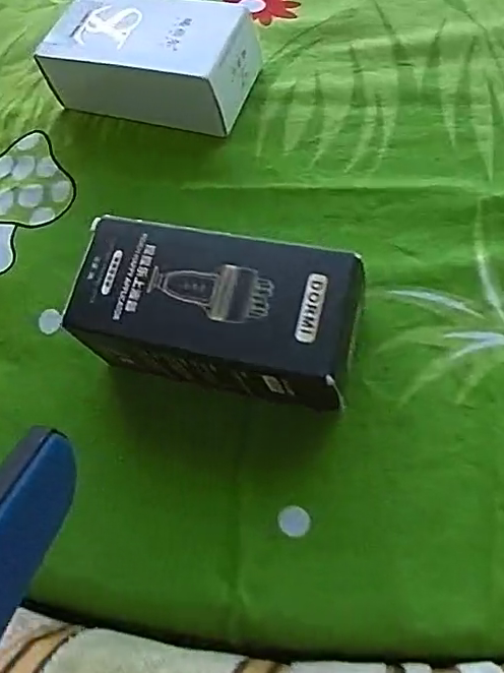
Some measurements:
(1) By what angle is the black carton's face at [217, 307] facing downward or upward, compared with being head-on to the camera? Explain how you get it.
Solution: Normal (right, down, forward): (-0.18, -0.32, -0.93)
Result: 22° up
